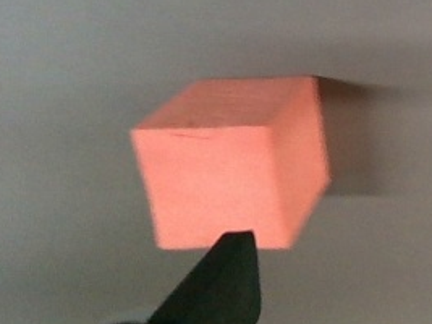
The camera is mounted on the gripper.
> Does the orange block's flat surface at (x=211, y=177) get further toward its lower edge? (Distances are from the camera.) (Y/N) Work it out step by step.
Normal (right, down, forward): x=-0.40, y=0.46, z=-0.79
Result: Y
